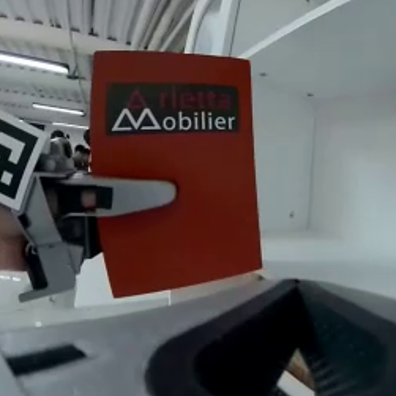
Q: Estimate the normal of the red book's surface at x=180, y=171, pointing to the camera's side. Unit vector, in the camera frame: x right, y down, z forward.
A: [0.11, 0.11, -0.99]
